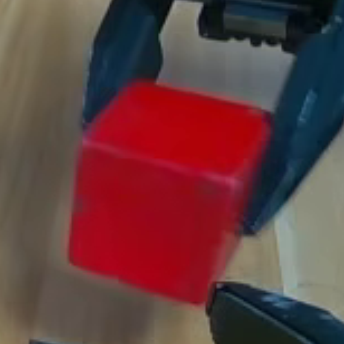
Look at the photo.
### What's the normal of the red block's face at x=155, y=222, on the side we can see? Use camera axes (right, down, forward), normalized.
[-0.28, 0.43, -0.86]

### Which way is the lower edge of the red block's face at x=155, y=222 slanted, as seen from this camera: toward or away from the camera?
away from the camera

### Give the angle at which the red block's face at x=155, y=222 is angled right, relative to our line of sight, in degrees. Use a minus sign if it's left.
-20

